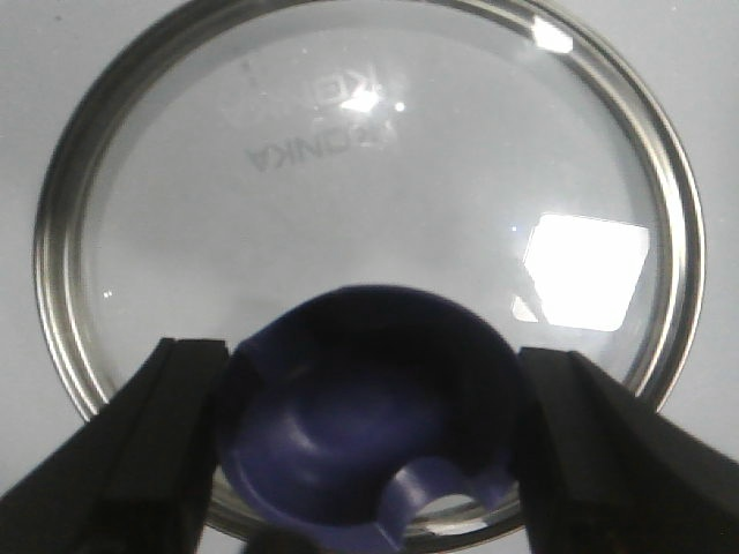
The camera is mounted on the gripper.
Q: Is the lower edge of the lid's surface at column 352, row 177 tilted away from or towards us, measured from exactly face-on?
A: Away from us.
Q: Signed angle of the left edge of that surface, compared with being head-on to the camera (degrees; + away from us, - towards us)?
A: 2
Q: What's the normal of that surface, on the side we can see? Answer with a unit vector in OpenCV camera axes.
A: (0.00, 0.38, -0.93)
